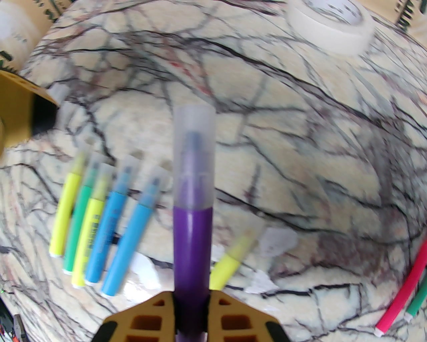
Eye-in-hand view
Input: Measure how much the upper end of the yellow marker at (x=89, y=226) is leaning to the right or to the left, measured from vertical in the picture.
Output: to the right by 16°
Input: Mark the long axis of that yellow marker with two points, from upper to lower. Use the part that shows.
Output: (x=109, y=164) and (x=75, y=287)
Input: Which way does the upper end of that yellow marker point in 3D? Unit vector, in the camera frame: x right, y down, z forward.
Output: x=0.29, y=-0.94, z=0.21
